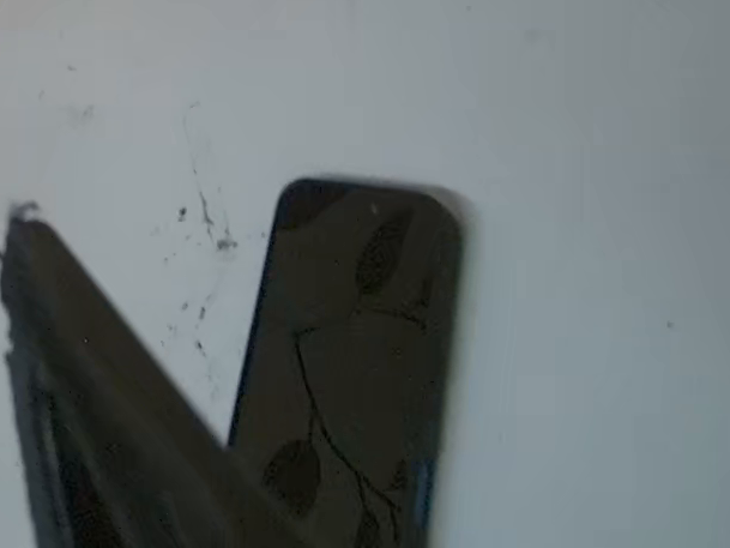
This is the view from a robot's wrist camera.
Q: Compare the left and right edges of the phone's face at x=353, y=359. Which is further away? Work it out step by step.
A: Normal (right, down, forward): [-0.50, -0.37, -0.79]
Result: The left edge
